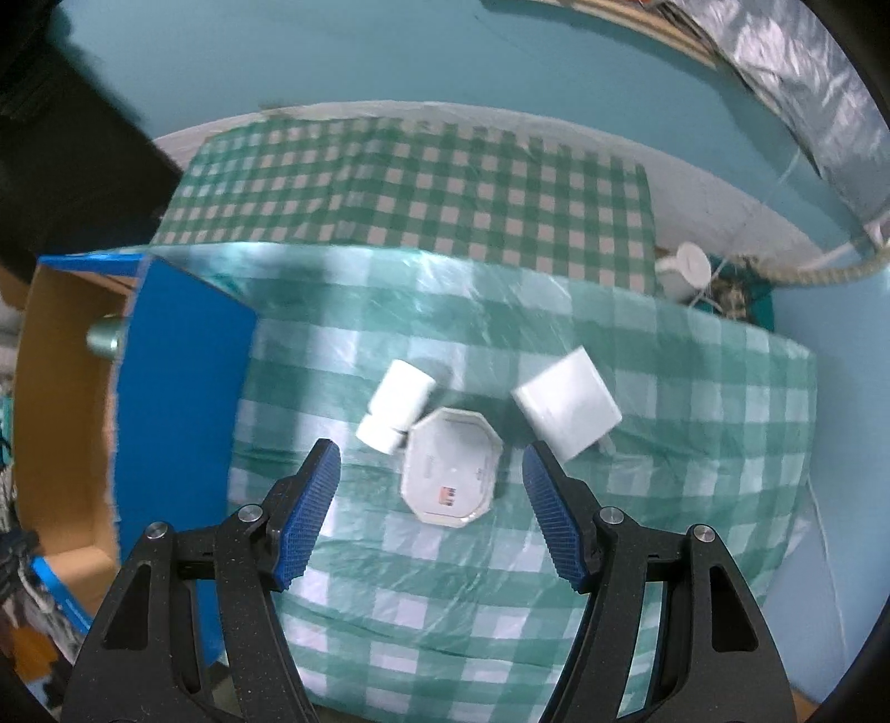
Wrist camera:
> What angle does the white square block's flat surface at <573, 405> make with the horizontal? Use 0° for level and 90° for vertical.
0 degrees.
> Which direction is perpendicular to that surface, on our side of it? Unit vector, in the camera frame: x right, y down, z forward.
x=-0.03, y=-0.13, z=-0.99
